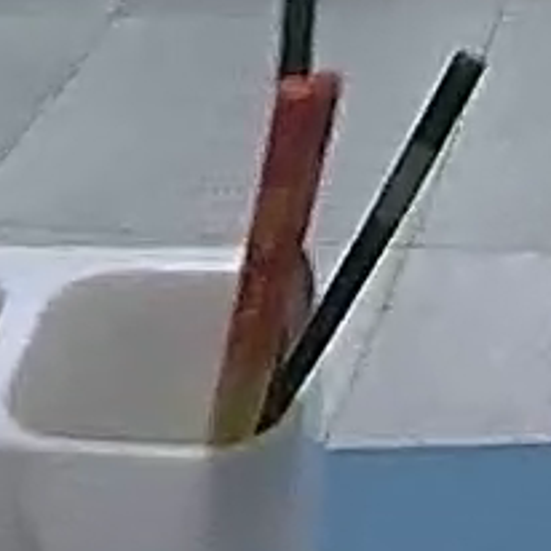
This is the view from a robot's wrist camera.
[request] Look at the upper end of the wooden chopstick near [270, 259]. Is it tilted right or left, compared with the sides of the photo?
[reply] Right
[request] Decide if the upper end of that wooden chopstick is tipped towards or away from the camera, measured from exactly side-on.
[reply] Towards
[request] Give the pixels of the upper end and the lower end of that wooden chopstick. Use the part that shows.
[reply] [312, 70] and [225, 448]
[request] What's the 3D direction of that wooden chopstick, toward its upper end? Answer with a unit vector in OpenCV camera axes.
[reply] x=0.15, y=-0.65, z=-0.75
